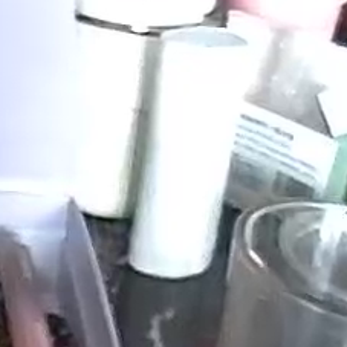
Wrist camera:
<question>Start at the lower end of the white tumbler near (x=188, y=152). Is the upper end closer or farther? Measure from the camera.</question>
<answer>Closer.</answer>
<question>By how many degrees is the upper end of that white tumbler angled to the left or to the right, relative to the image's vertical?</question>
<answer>10 deg right.</answer>
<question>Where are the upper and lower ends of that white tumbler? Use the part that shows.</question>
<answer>(x=211, y=26) and (x=164, y=278)</answer>
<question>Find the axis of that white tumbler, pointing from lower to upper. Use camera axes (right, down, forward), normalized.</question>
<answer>[0.17, -0.90, -0.40]</answer>
